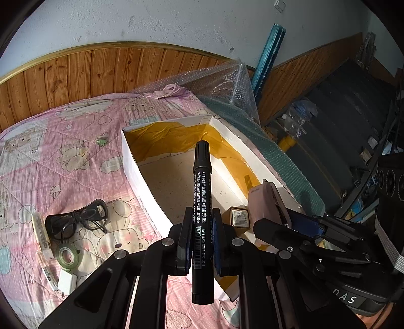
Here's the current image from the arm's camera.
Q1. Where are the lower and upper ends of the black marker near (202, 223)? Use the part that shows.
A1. (202, 304) and (202, 140)

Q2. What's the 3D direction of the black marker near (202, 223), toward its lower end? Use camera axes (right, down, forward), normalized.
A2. (0.00, 0.79, -0.62)

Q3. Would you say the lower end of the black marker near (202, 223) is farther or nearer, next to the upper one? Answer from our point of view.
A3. nearer

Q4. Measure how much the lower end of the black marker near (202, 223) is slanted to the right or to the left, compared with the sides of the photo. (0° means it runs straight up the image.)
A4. 0 degrees

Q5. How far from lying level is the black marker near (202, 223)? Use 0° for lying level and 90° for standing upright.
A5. 4 degrees

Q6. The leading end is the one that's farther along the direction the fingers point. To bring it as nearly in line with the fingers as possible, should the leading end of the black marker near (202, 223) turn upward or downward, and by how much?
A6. turn it downward by 39 degrees

